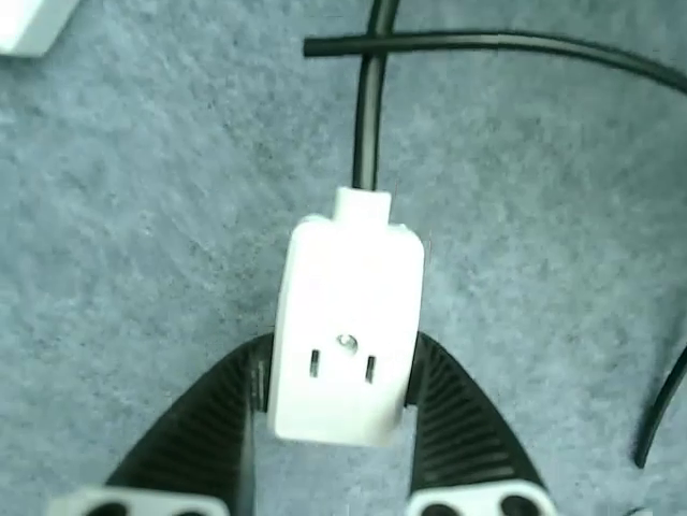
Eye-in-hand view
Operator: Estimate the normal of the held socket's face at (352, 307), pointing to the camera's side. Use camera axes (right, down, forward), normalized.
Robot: (0.02, 0.11, -0.99)
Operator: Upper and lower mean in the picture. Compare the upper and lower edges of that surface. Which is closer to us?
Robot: the upper edge
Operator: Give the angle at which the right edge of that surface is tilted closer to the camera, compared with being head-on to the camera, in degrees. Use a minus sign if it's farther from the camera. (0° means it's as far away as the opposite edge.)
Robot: -2
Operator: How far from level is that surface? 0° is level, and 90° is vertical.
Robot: 14°
